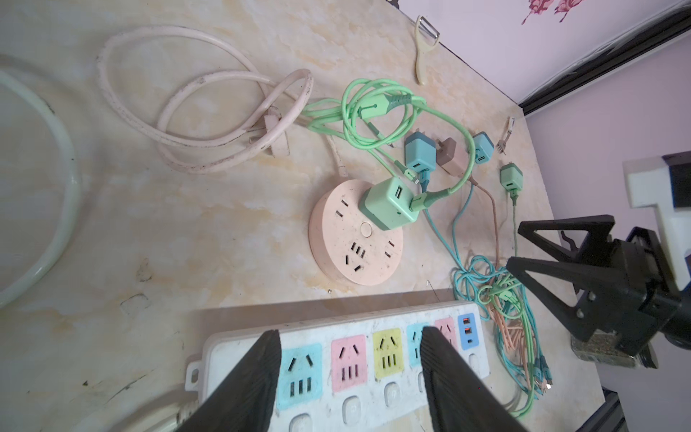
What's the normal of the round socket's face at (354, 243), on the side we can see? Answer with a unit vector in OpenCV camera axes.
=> (0.53, -0.25, -0.81)
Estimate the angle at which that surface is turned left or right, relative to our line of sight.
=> Right by 35°
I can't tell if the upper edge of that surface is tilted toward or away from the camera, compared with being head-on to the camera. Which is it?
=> Away from the camera
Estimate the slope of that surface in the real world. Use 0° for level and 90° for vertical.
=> 0°
